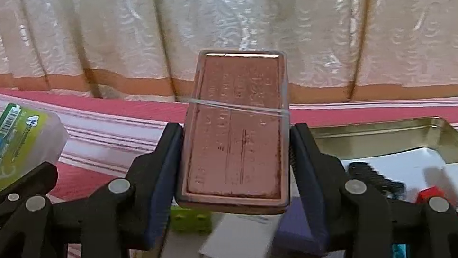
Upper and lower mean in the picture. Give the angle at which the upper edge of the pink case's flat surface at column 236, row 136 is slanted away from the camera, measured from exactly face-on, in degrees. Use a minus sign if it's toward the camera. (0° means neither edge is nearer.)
25
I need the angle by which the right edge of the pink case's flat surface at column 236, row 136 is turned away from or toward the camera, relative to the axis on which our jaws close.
toward by 3 deg
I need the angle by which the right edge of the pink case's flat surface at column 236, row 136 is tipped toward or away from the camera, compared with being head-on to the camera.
toward by 3 deg
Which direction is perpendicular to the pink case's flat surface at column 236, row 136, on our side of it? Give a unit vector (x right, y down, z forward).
x=-0.06, y=-0.45, z=-0.89
